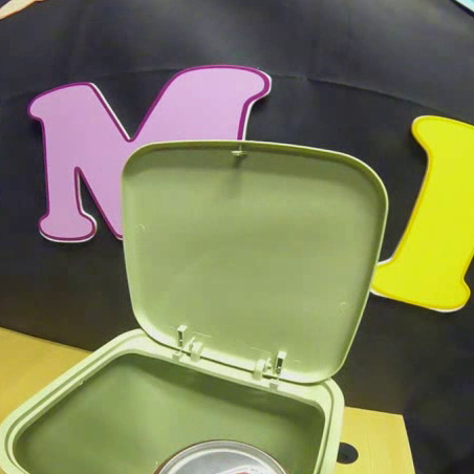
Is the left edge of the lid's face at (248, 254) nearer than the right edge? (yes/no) no
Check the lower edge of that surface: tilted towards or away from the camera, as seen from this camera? away
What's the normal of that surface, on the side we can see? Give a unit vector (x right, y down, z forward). x=-0.39, y=0.24, z=-0.89
